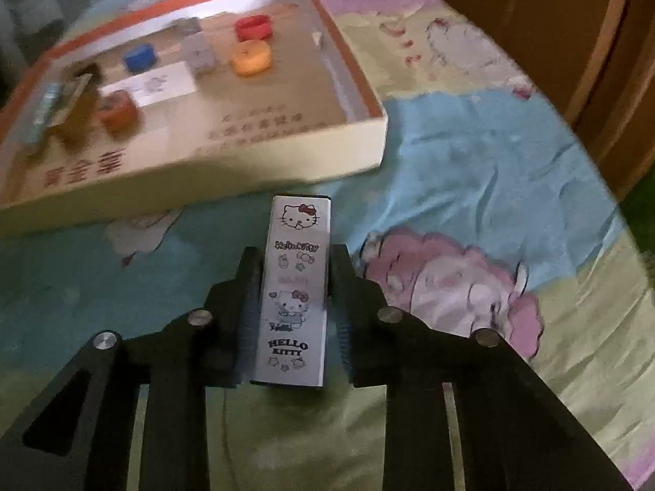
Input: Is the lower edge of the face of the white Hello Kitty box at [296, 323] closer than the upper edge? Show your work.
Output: Normal (right, down, forward): [0.06, -0.38, -0.92]
Result: Yes.
